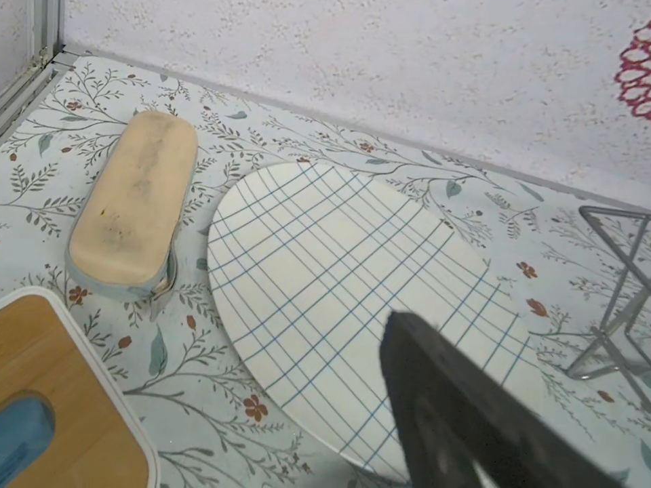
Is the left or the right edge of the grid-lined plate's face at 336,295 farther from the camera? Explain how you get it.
Normal (right, down, forward): (0.35, -0.64, -0.69)
Result: Right
